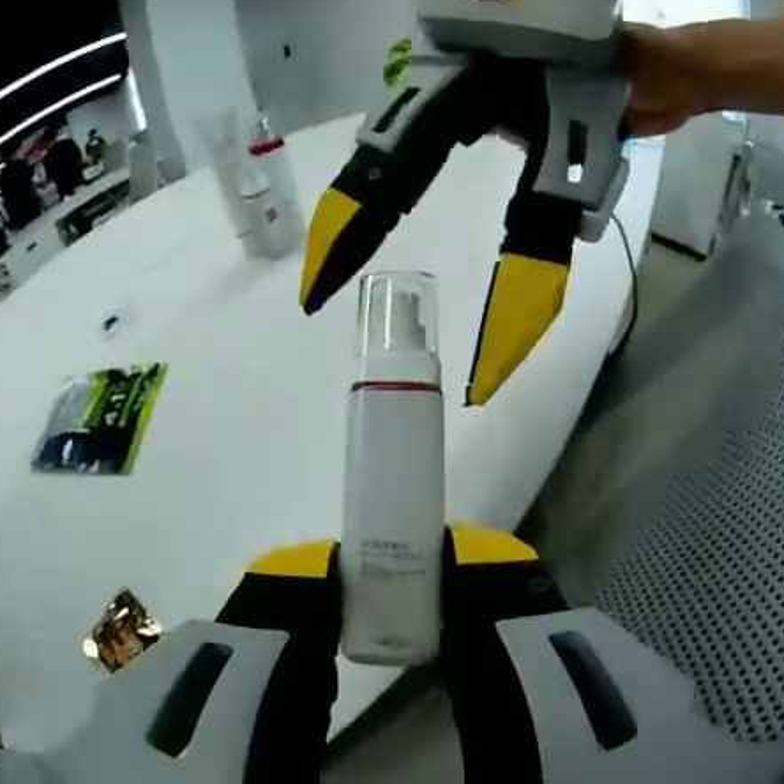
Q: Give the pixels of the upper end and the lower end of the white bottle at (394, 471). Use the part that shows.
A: (394, 274) and (393, 665)
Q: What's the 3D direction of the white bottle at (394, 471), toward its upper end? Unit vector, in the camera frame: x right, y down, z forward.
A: [0.00, -0.94, 0.33]
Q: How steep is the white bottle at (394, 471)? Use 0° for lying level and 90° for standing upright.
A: 20 deg
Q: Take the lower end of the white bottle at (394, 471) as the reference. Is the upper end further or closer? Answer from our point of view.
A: further
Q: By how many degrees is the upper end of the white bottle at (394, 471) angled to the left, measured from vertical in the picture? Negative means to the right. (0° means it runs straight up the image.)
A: 0
